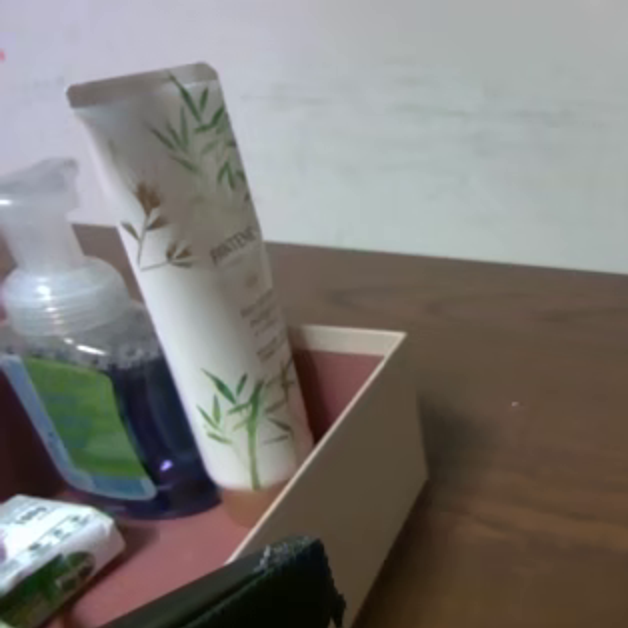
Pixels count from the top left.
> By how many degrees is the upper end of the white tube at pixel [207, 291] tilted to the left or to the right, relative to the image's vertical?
17 degrees to the left.
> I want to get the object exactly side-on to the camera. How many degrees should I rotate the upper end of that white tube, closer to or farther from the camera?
Turn it 18 degrees farther from the camera.
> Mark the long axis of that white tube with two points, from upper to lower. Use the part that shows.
[138, 65] and [267, 489]
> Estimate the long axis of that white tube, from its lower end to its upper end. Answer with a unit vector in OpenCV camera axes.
[-0.18, -0.92, -0.34]
